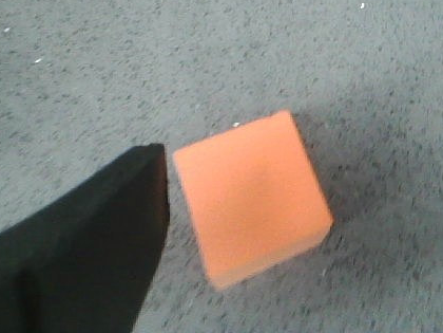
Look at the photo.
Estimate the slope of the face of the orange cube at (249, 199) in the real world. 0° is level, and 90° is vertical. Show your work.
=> Normal (right, down, forward): [-0.07, -0.28, -0.96]
Up: [-0.08, -0.29, -0.95]
Result: 1°
